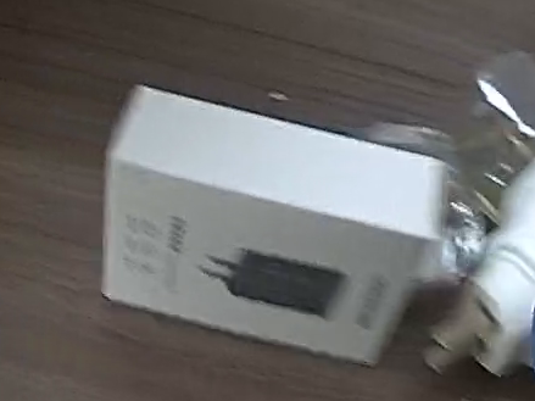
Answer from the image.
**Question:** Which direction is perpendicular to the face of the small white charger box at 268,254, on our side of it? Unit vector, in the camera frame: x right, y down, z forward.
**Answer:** x=-0.20, y=0.71, z=-0.68

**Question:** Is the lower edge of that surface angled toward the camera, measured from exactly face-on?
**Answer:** No.

